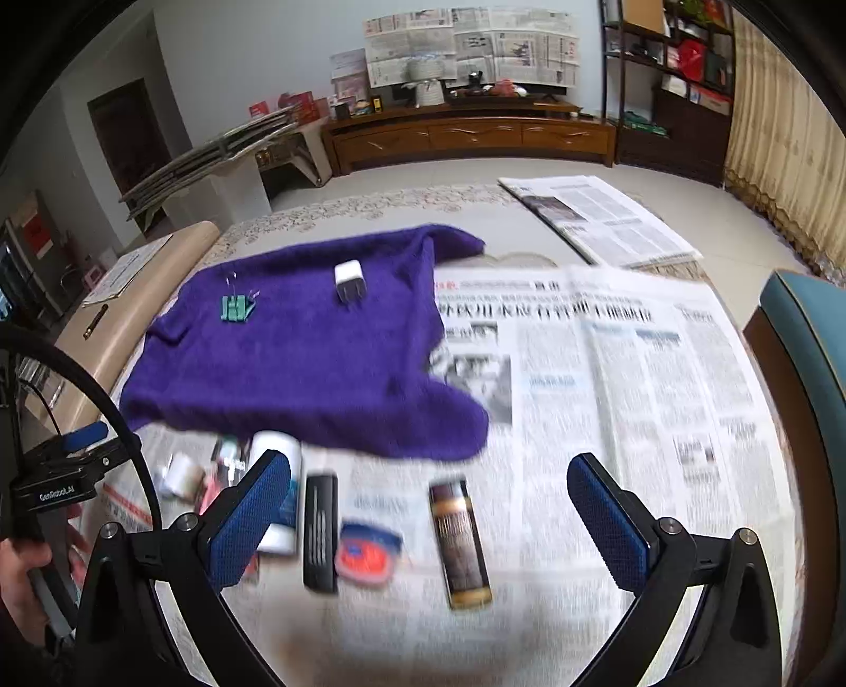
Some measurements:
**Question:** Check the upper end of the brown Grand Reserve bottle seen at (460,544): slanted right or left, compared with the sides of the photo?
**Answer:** left

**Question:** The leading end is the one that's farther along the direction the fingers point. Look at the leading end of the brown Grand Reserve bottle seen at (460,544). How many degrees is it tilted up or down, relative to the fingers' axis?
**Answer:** up by 35 degrees

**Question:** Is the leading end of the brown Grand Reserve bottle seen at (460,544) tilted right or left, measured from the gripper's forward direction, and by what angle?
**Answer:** left by 11 degrees

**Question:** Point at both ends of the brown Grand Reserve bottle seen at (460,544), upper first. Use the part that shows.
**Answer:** (447,481) and (473,607)

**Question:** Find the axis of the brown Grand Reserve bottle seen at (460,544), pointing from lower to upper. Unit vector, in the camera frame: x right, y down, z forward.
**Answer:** (-0.14, -0.72, 0.68)

